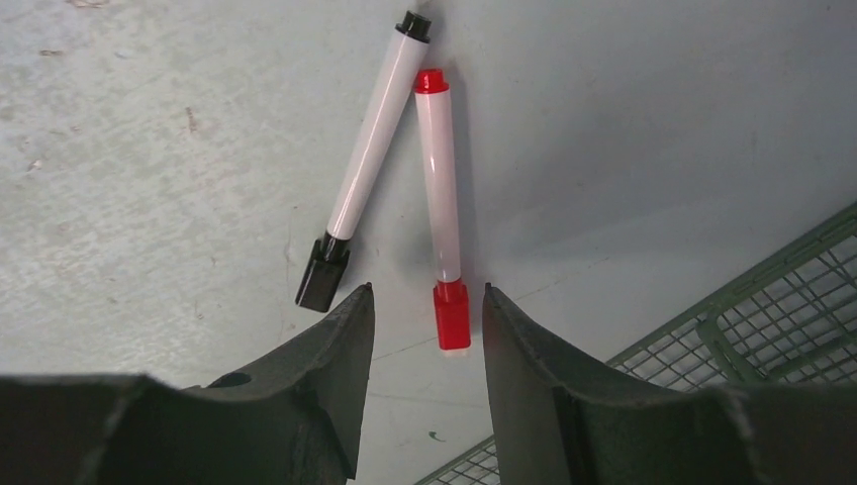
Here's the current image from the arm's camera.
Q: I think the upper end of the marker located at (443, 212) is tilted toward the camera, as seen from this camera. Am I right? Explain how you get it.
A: Ends: upper (432, 68); lower (454, 350)
Axis, lower to upper (right, down, forward): [-0.09, -0.83, -0.55]
Result: yep
